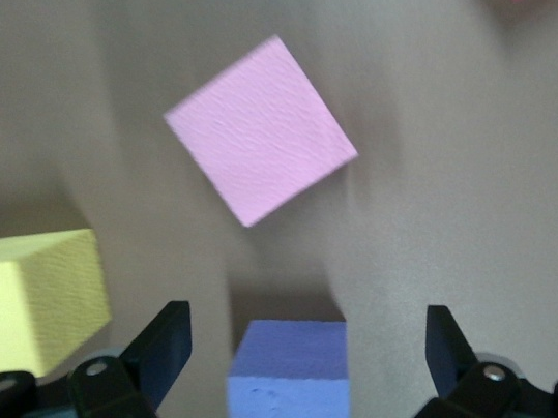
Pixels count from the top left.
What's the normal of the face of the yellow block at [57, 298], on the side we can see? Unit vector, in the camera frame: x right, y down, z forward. [0.98, -0.13, -0.18]
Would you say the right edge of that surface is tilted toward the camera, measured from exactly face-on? No
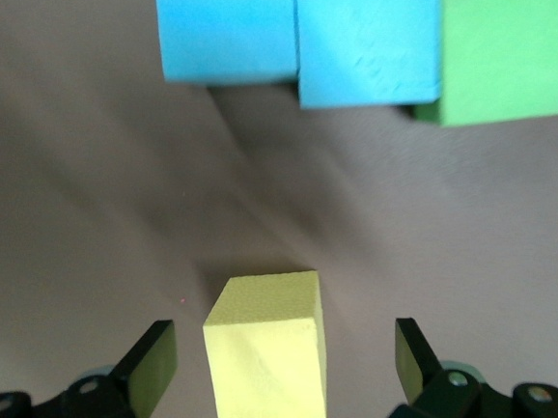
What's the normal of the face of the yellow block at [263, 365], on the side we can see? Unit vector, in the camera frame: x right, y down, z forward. [-0.14, 0.25, -0.96]
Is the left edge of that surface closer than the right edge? No
